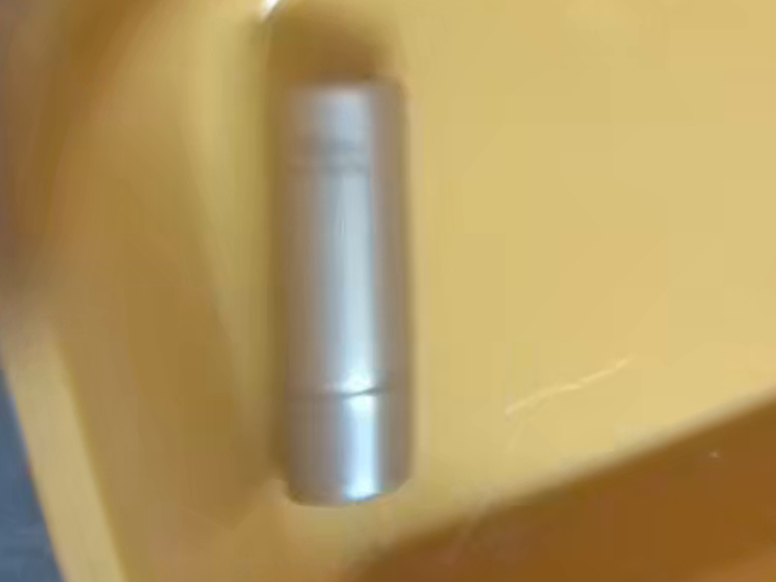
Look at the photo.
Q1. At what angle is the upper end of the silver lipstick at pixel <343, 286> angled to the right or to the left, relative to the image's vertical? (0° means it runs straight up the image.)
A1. to the left by 1°

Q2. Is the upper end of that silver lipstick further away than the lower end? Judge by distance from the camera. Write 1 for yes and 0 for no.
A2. 0

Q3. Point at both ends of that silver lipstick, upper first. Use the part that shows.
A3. <340, 77> and <346, 506>

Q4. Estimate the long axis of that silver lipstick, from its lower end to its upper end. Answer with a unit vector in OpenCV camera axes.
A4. [-0.06, -0.99, -0.16]

